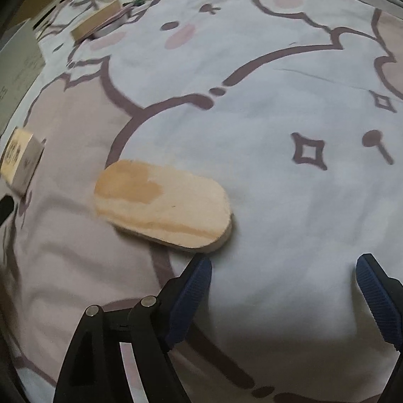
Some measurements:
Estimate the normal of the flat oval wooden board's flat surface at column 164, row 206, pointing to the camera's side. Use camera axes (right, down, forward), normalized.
x=-0.17, y=-0.28, z=-0.95
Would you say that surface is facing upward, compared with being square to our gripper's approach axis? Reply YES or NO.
YES
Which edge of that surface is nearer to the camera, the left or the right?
right
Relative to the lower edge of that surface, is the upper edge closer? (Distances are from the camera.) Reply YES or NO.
NO
